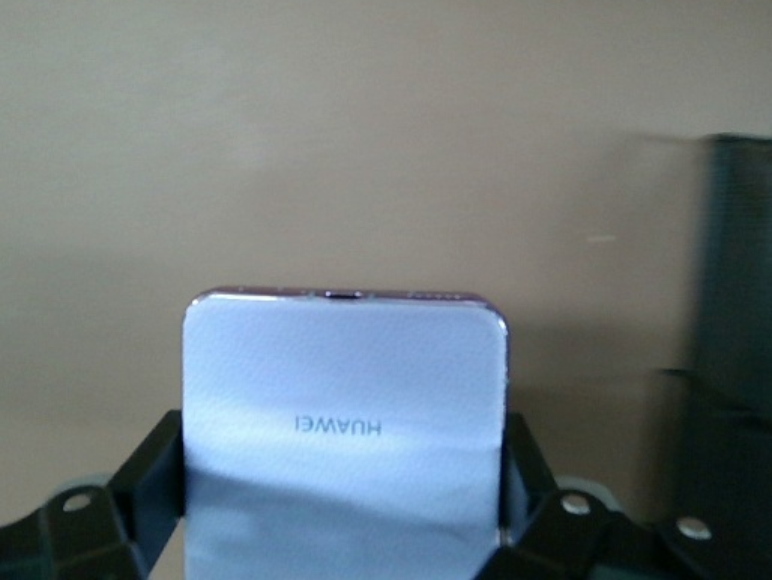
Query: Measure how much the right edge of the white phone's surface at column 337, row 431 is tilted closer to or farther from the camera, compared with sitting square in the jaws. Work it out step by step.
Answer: Normal (right, down, forward): (-0.07, 0.13, -0.99)
Line between the fingertips: (1.00, -0.01, 0.00)
Result: 4 degrees closer
